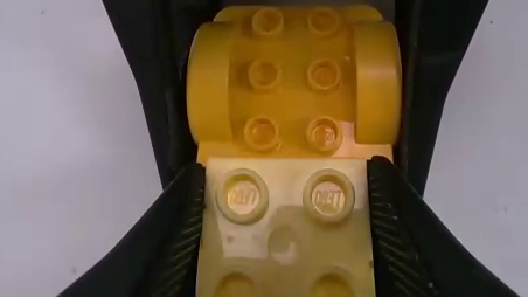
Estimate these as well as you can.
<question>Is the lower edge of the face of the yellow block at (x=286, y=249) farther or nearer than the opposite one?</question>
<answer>Farther</answer>
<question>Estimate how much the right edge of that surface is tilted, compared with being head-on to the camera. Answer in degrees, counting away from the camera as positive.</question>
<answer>-5</answer>
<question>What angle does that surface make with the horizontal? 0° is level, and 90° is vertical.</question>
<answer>18°</answer>
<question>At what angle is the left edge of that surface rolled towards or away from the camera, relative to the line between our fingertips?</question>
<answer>Away from the camera by 4°</answer>
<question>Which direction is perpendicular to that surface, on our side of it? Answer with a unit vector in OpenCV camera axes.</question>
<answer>[-0.12, 0.08, -0.99]</answer>
